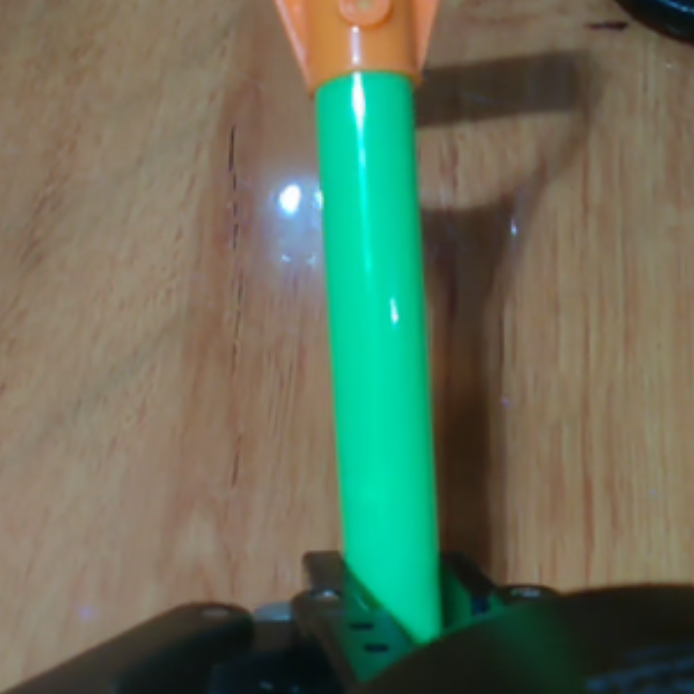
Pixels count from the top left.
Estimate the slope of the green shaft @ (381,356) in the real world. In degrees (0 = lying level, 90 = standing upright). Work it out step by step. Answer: Ends: upper (364,73); lower (398,640)
Axis, lower to upper (right, down, forward): (-0.06, -1.00, 0.05)
Up: (-0.07, -0.44, -0.89)
Result: 24°.
